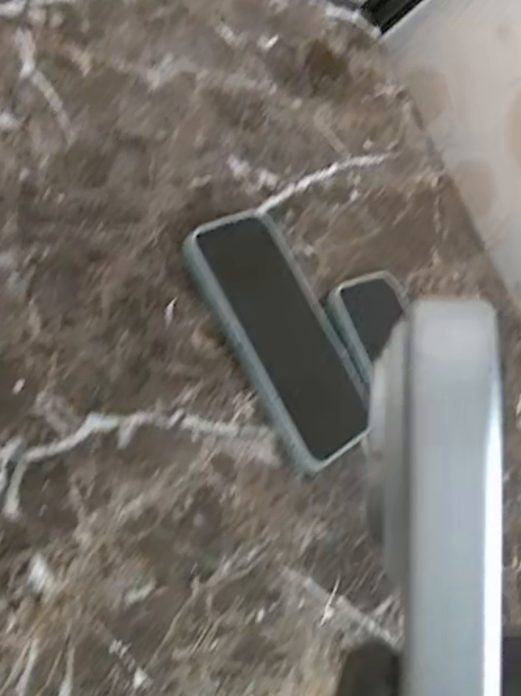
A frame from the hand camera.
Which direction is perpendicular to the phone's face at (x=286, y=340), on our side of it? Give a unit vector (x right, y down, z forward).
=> [0.62, -0.41, -0.67]
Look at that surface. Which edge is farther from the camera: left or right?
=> Right.
